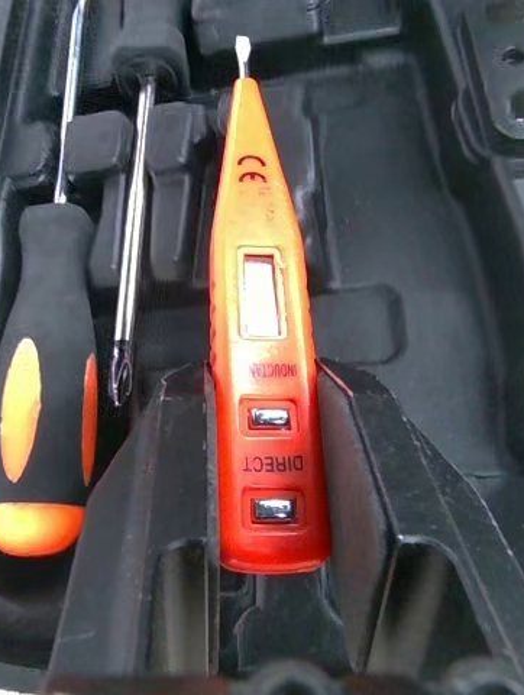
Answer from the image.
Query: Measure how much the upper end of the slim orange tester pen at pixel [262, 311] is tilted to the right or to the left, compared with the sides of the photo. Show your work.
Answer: Ends: upper [241, 36]; lower [281, 573]
Result: 4 degrees to the left.
